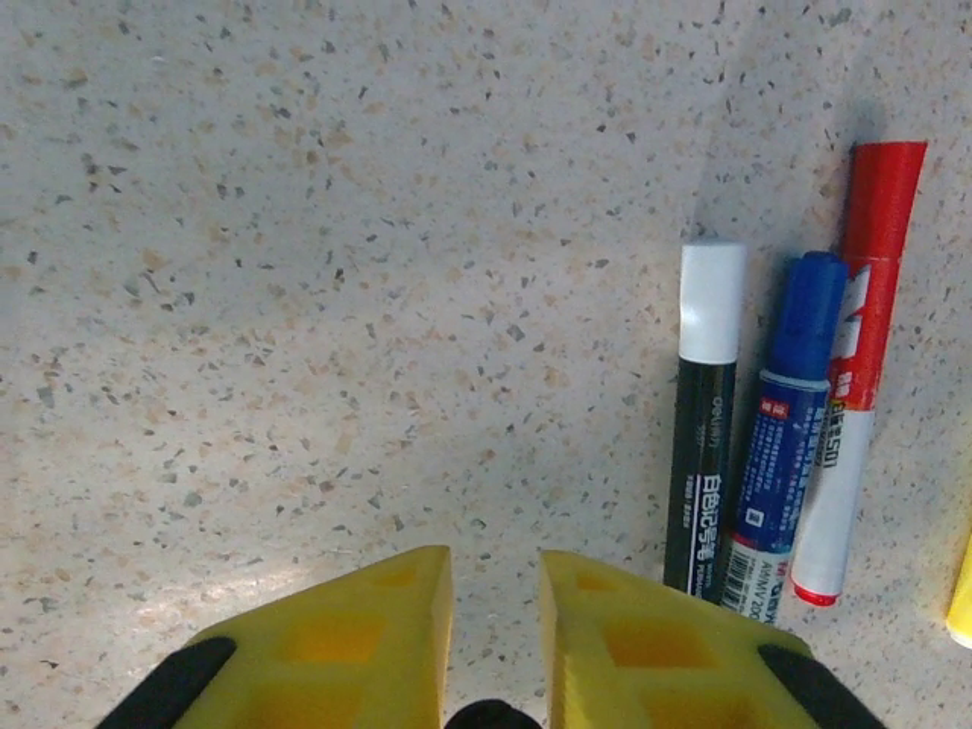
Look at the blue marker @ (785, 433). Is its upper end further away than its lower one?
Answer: No
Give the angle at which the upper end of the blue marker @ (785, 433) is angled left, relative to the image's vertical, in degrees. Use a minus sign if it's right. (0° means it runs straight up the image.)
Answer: -11
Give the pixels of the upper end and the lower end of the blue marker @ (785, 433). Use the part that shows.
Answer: (820, 252) and (748, 616)
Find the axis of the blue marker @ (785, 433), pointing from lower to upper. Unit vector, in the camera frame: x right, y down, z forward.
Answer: [0.11, -0.98, -0.16]
